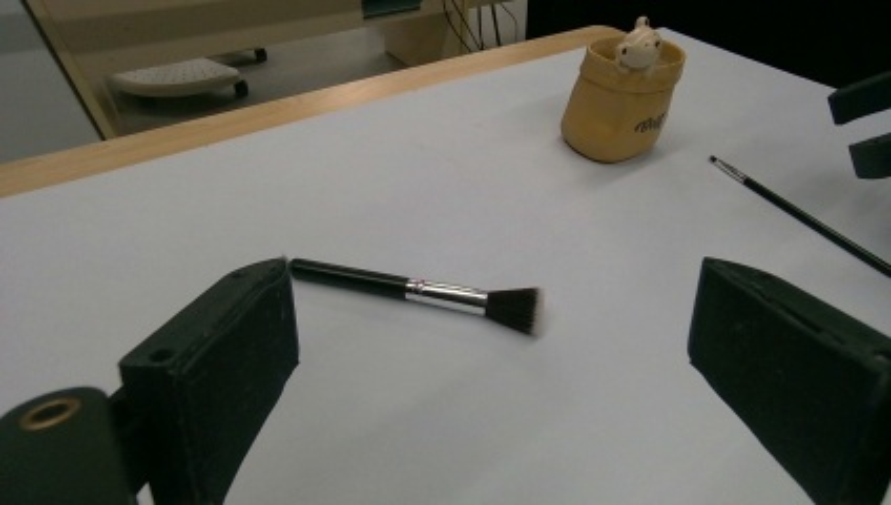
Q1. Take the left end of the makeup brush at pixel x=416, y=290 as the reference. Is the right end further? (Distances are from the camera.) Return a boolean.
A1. False

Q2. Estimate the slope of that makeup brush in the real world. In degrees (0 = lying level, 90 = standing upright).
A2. 1 deg.

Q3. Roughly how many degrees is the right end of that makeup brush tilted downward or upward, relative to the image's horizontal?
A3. 11 deg down.

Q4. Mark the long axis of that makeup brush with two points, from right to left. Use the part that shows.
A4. x=539, y=314 and x=289, y=266

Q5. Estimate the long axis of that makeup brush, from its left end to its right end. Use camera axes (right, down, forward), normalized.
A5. x=0.97, y=0.17, z=-0.16

